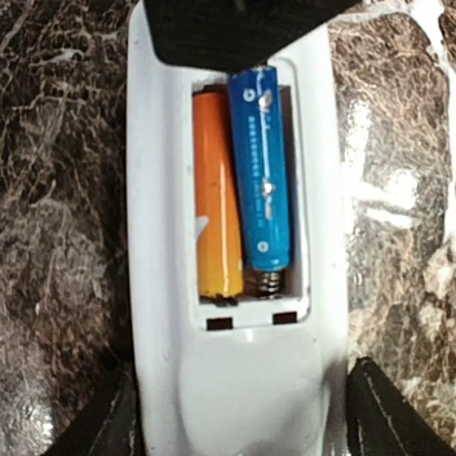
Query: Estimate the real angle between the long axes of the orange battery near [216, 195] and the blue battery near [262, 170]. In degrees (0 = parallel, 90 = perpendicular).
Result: 7°
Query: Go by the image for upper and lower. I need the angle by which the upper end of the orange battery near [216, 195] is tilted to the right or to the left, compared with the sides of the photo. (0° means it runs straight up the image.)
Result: 3° left
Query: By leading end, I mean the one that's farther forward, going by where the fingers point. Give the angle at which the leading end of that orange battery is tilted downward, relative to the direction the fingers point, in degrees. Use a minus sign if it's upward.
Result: -56
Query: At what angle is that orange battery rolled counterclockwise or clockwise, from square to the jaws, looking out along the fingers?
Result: 3° CCW
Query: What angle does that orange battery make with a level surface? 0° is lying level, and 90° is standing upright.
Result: 2°
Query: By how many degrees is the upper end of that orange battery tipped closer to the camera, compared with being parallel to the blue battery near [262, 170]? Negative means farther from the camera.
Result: -7
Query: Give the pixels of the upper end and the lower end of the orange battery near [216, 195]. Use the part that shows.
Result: [210, 92] and [222, 298]
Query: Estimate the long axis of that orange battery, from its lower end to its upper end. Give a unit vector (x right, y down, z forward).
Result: x=-0.06, y=-1.00, z=-0.01
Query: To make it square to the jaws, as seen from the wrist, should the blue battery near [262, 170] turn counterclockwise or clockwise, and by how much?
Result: turn it 2° CW
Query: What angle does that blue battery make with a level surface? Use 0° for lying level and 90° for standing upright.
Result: 9°
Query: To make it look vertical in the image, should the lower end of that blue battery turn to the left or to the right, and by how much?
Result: turn it 3° left
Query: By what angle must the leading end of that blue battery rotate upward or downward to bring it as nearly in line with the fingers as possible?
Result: turn it 64° down
